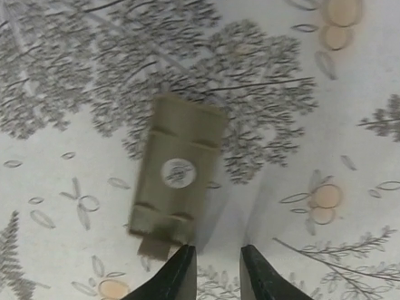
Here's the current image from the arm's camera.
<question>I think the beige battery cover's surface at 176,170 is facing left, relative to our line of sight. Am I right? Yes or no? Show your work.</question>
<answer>Normal (right, down, forward): [-0.09, 0.37, -0.92]
Result: Yes.</answer>
